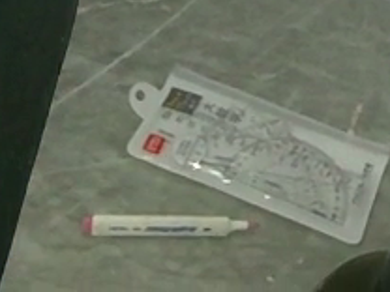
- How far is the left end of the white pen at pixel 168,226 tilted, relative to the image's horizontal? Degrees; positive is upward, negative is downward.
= 0
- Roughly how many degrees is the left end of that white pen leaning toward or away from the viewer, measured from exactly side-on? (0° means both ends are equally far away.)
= 1° away from the viewer
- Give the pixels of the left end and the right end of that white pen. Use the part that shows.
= 82,225 and 252,227
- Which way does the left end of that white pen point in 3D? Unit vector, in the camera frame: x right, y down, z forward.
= (-1.00, -0.05, 0.00)
